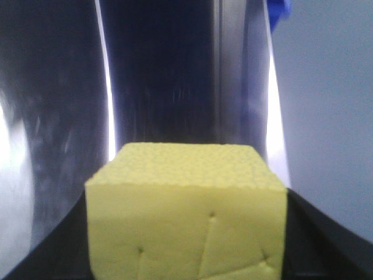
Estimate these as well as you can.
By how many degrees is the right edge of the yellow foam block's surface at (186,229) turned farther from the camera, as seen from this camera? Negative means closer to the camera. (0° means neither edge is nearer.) 1
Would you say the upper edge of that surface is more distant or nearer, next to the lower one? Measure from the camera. Nearer
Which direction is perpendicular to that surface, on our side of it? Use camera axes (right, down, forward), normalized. [0.02, 0.21, -0.98]
